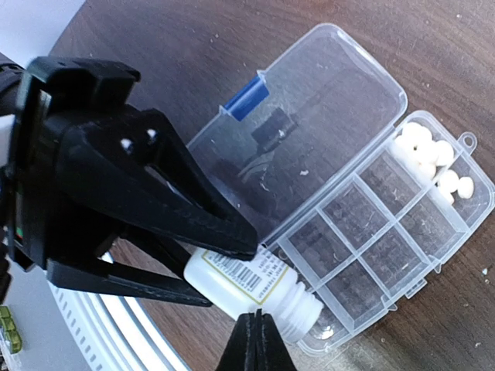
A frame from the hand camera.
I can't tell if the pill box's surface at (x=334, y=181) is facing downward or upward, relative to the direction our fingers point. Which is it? Upward.
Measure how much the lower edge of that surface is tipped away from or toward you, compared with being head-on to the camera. 9° toward me.
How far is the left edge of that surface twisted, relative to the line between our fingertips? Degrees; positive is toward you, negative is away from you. -22
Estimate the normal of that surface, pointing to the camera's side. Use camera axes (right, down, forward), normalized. x=-0.40, y=-0.14, z=-0.90
